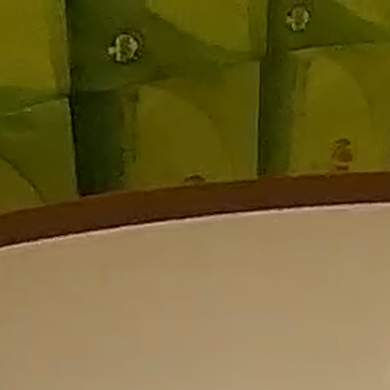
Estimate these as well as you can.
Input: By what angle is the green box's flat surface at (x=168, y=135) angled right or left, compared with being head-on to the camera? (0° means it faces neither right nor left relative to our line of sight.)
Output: 35 deg right
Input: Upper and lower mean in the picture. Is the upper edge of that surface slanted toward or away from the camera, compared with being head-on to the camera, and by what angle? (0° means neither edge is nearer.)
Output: 19 deg toward the camera
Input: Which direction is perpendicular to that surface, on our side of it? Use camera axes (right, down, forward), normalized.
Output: (0.57, 0.32, -0.76)
